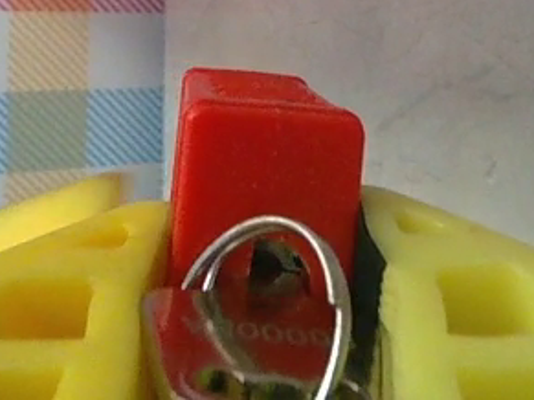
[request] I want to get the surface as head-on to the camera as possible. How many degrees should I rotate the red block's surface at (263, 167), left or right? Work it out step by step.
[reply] Normal (right, down, forward): x=0.05, y=0.27, z=-0.96
Result: Turn it left by 3°.
